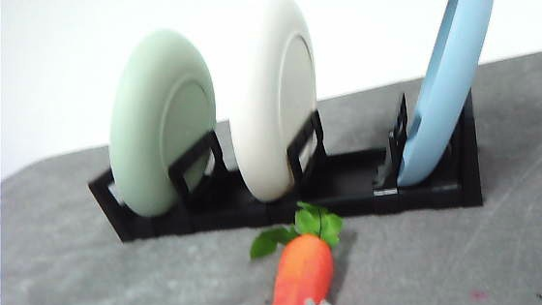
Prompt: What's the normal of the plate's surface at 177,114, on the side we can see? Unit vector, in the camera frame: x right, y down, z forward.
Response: x=0.94, y=0.18, z=-0.29

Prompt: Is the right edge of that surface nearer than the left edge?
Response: No

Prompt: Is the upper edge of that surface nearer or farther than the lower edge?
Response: Nearer

